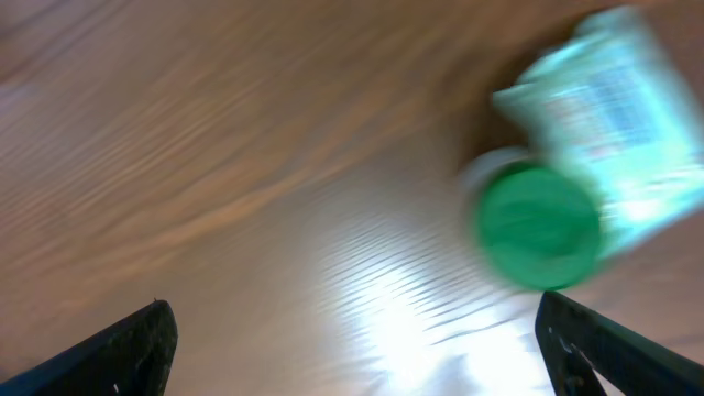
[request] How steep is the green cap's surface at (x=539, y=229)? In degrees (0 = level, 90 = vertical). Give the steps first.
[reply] Normal (right, down, forward): [-0.20, 0.12, -0.97]
Up: [-0.18, 0.24, -0.96]
Result: 7°
